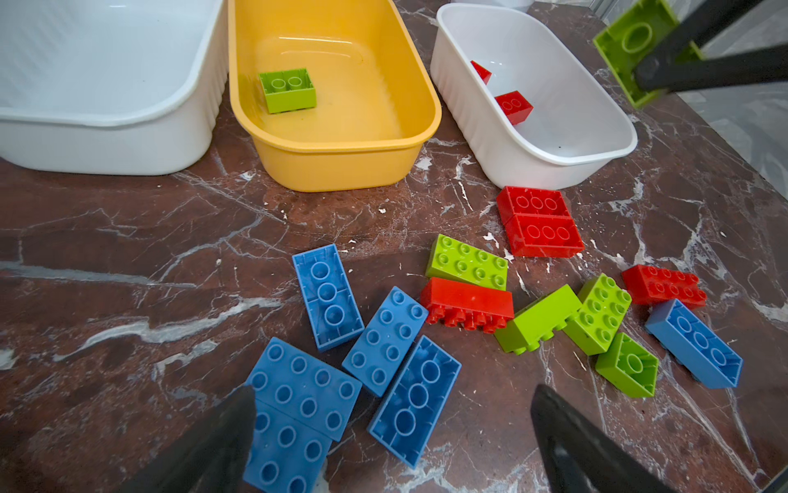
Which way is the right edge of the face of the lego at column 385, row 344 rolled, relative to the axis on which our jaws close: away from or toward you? away
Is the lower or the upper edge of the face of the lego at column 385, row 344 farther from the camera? upper
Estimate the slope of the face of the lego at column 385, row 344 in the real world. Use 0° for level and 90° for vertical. 1°
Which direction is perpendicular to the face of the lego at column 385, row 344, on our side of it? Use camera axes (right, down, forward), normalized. (0.19, -0.48, -0.86)
